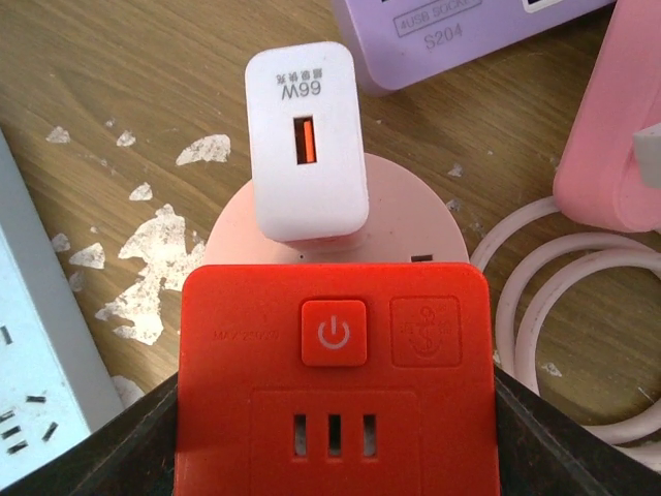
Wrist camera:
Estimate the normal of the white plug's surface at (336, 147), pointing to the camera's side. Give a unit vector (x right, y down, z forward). x=-0.08, y=-0.07, z=-0.99
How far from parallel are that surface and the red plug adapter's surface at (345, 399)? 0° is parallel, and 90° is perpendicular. 5 deg
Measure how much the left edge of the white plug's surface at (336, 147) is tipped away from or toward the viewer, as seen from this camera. 4 deg away from the viewer
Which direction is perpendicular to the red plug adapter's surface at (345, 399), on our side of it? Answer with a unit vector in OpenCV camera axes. x=-0.03, y=-0.14, z=-0.99
